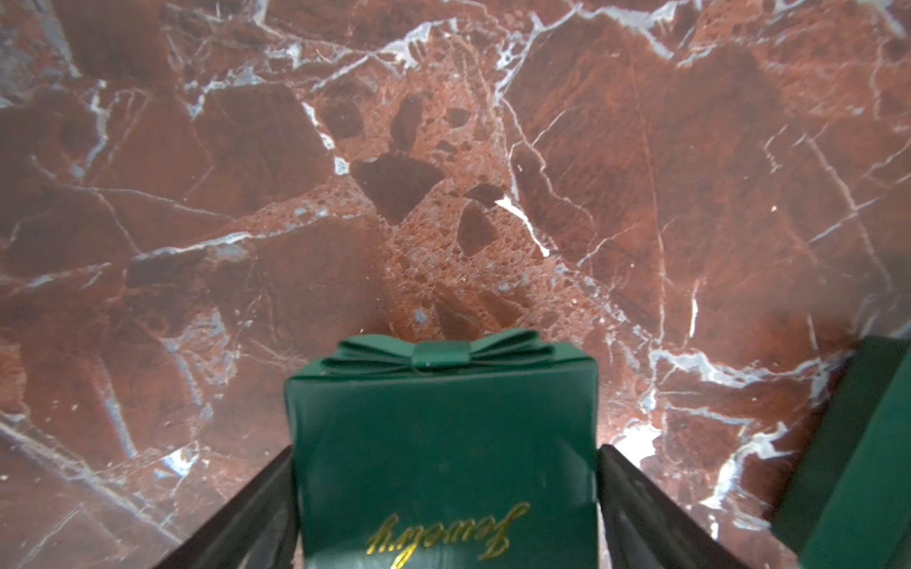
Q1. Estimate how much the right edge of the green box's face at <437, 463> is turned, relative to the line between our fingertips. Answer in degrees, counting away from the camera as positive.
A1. 2

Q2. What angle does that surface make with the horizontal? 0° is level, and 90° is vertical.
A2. 1 degree

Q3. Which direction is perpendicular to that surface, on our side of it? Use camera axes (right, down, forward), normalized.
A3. x=0.03, y=0.07, z=-1.00

